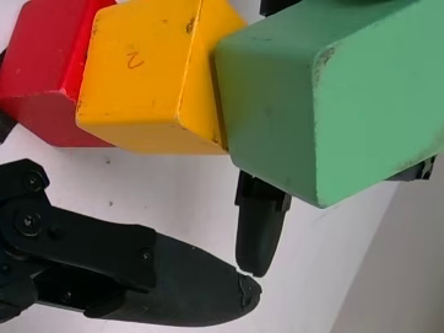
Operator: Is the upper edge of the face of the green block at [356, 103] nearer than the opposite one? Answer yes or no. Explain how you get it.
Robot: Normal (right, down, forward): [0.59, 0.31, -0.75]
Result: yes
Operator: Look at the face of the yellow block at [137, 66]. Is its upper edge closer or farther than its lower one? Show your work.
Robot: Normal (right, down, forward): [-0.39, -0.27, -0.88]
Result: farther
